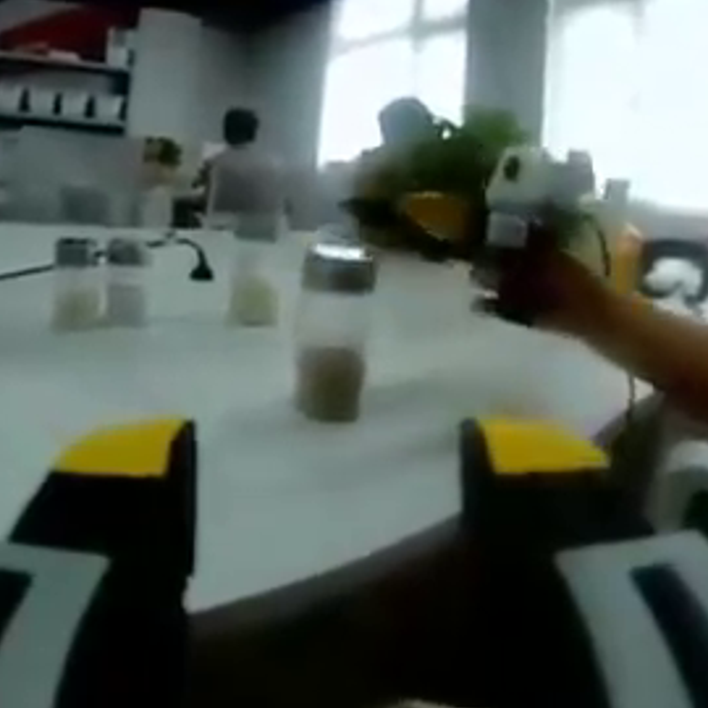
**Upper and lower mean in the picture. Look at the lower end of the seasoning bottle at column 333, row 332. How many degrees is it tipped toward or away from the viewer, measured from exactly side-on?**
away by 18°

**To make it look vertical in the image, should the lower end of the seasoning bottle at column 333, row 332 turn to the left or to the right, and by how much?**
turn it right by 5°

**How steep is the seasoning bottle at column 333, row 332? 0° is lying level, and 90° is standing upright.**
89°

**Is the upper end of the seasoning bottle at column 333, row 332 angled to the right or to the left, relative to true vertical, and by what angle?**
0°

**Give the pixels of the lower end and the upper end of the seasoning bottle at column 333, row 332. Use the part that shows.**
column 324, row 421 and column 341, row 242

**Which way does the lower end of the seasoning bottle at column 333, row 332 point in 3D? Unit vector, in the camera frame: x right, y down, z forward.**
x=-0.09, y=0.94, z=0.33

